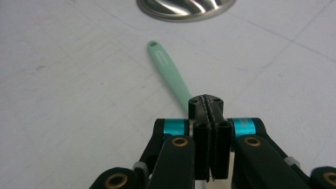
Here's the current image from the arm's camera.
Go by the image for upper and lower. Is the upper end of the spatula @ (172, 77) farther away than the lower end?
Yes.

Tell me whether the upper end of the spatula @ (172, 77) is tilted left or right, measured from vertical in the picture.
Left.

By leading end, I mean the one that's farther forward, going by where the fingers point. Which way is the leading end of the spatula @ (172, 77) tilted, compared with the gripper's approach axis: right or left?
Left.

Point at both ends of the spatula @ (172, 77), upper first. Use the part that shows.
(150, 41) and (191, 111)

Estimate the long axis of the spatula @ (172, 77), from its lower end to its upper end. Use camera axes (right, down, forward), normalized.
x=-0.39, y=-0.73, z=0.56

